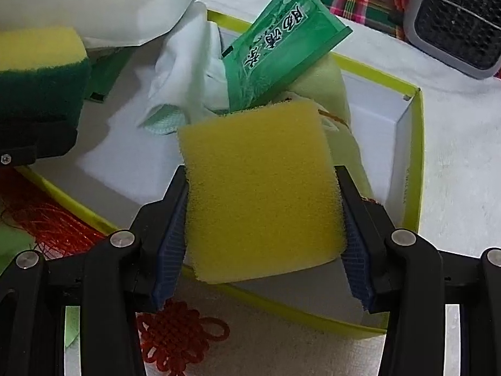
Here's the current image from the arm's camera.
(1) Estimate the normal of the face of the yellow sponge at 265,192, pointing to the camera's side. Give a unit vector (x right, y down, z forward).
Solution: (-0.15, -0.32, -0.94)
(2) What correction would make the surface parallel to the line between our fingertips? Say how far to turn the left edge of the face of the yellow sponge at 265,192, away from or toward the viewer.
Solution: Turn it toward the viewer by 8°
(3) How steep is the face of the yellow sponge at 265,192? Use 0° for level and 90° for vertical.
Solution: 18°
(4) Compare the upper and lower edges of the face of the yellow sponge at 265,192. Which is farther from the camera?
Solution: The upper edge
